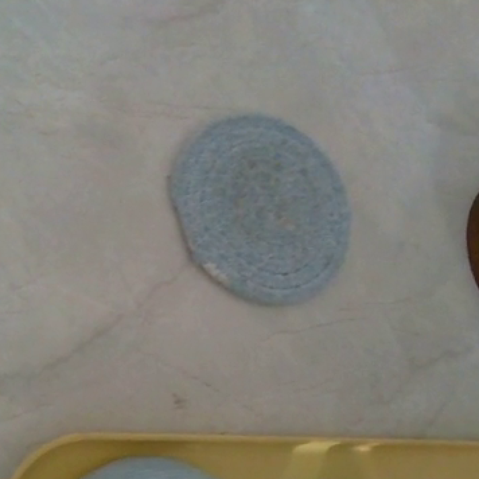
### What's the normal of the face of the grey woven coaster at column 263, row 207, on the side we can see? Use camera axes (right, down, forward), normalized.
x=0.47, y=-0.25, z=-0.84

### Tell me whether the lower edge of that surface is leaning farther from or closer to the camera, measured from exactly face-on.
Closer to the camera.

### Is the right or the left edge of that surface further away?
The right edge.

